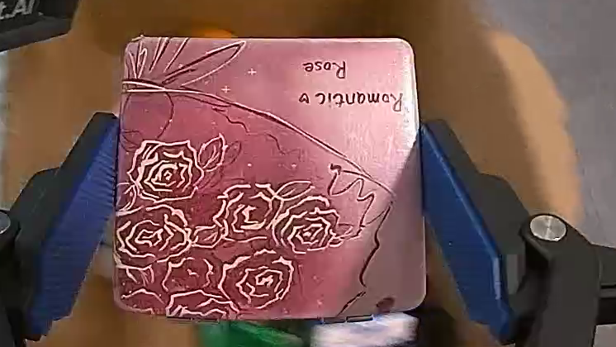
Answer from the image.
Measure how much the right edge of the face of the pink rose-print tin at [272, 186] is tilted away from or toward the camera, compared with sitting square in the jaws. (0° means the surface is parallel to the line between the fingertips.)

Away by 1°

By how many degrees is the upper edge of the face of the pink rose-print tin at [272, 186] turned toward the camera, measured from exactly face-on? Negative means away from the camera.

1

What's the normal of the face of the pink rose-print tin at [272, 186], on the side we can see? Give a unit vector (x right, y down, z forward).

x=0.09, y=0.00, z=-1.00

